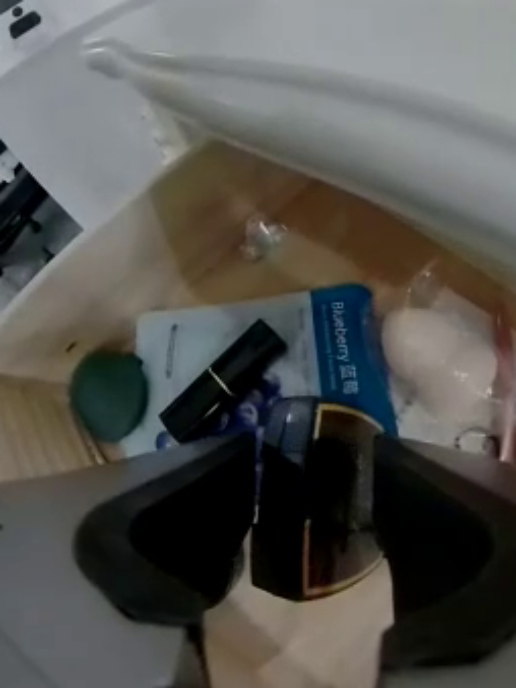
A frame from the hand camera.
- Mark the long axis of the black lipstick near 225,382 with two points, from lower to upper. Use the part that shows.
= 172,436 and 275,331
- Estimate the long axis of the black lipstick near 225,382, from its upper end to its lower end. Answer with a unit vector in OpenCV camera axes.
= x=-0.70, y=0.71, z=-0.06
